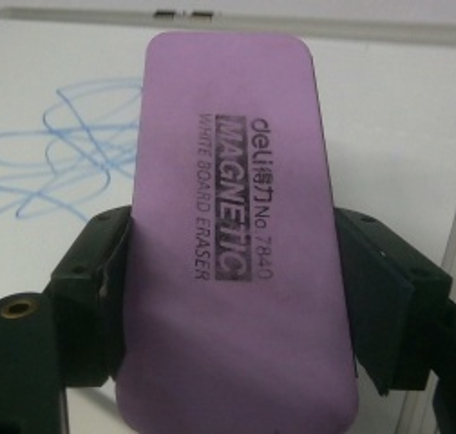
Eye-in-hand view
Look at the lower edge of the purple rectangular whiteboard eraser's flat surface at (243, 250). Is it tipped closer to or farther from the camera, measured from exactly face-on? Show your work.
Normal (right, down, forward): x=0.06, y=-0.34, z=-0.94
Result: Closer to the camera.
